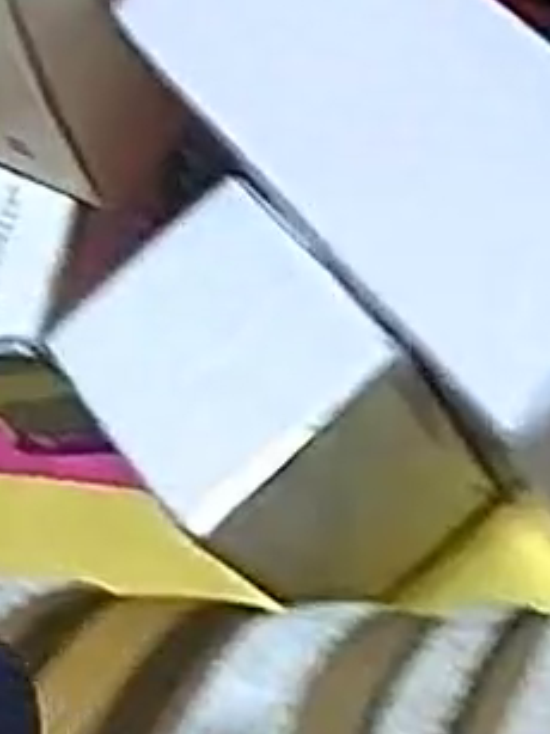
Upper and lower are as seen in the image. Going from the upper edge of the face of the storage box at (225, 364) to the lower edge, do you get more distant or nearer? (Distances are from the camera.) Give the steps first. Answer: Normal (right, down, forward): (-0.39, -0.44, -0.81)
Result: Nearer.
